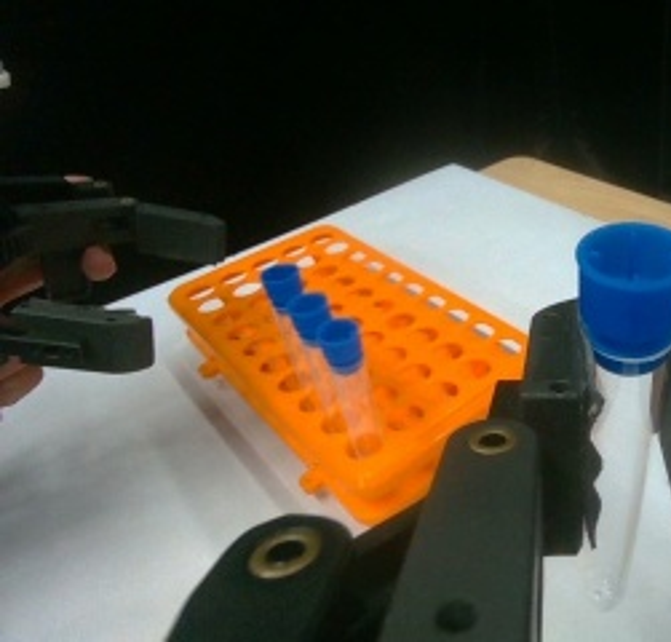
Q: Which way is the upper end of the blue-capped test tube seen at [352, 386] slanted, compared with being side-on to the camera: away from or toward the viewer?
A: toward
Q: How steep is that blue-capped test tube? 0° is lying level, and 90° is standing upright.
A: 83 degrees
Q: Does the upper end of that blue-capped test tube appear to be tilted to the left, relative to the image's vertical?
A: yes
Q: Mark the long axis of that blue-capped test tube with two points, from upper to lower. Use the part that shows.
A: [334, 319] and [370, 454]
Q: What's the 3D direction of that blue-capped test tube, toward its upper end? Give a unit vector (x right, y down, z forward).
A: [-0.18, -0.76, -0.62]
